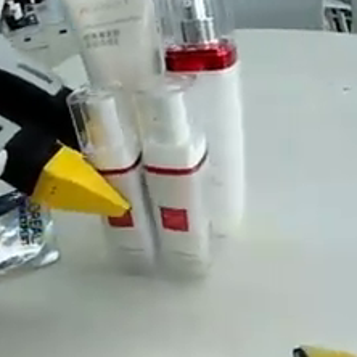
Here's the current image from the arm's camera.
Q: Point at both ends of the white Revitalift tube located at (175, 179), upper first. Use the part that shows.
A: (161, 84) and (186, 276)
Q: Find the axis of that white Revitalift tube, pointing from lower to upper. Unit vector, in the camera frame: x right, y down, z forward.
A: x=-0.11, y=-0.89, z=-0.44
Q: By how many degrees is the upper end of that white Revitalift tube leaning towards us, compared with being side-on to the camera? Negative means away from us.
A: 28
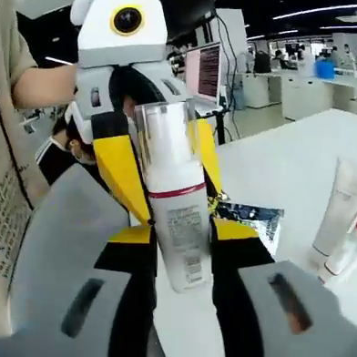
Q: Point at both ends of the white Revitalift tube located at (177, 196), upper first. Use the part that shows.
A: (161, 101) and (196, 289)
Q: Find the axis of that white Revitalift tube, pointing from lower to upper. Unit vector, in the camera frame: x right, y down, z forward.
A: x=-0.16, y=-0.95, z=-0.26
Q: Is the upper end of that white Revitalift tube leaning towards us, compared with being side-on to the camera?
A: yes
